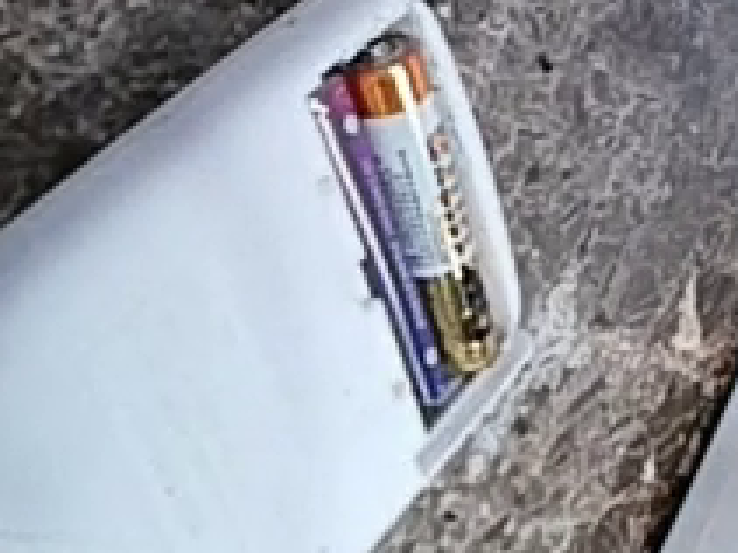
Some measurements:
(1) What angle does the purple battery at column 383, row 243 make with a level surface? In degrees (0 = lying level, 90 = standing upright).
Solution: 1°
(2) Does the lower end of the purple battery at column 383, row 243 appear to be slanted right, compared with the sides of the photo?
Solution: yes
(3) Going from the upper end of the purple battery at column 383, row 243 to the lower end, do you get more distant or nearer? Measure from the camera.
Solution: more distant
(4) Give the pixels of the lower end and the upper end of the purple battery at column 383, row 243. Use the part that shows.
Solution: column 436, row 409 and column 323, row 80
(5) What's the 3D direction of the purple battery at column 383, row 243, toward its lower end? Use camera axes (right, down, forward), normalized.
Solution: (0.29, 0.85, 0.45)
